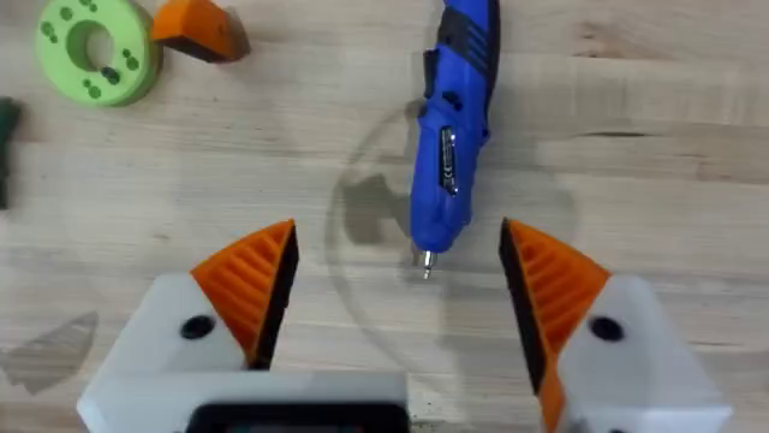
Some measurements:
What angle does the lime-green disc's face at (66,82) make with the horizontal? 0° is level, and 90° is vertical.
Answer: 0 degrees
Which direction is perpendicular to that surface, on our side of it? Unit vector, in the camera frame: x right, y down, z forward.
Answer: x=-0.05, y=0.17, z=-0.99
